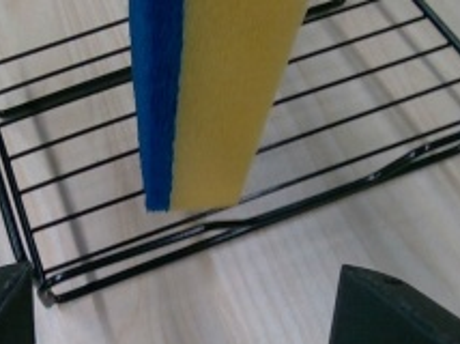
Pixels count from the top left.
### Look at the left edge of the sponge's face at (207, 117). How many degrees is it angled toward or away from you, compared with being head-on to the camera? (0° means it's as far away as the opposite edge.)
Toward by 9°.

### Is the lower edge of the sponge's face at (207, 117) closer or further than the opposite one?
Further.

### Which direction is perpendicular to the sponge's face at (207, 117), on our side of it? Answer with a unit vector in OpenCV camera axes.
x=0.12, y=0.82, z=-0.55

